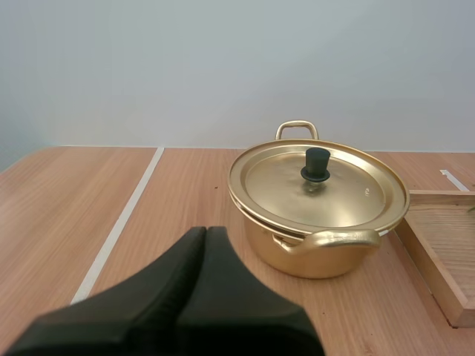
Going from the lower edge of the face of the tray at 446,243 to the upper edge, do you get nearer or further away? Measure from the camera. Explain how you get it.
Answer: Normal (right, down, forward): x=-0.02, y=-0.84, z=-0.55
Result: Further away
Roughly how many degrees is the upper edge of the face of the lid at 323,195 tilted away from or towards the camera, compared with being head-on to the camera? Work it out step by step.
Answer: Normal (right, down, forward): x=0.02, y=-0.84, z=-0.55
Result: Away from the camera by 55 degrees
